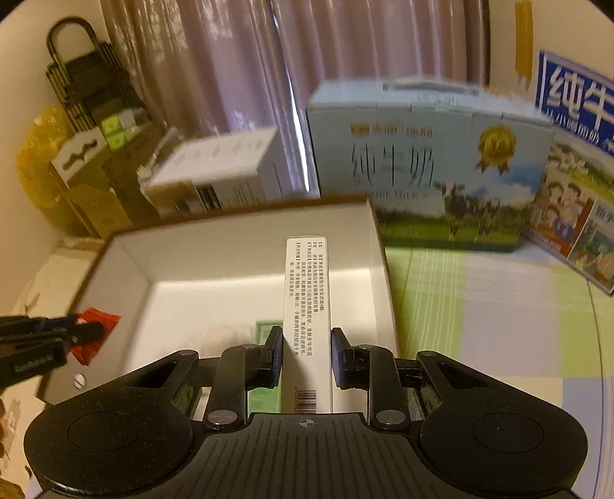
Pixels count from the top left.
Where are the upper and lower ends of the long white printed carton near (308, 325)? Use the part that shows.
(306, 236) and (310, 413)

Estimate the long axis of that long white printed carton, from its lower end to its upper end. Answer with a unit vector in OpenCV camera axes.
(-0.02, -0.81, 0.59)

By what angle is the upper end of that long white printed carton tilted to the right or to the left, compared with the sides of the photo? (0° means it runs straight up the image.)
1° left

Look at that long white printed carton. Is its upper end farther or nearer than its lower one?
farther

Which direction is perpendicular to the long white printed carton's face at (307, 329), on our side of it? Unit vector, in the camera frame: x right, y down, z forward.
(-0.08, -0.59, -0.81)

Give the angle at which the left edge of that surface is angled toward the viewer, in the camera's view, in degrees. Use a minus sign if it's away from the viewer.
-4

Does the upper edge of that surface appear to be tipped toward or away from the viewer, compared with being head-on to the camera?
away

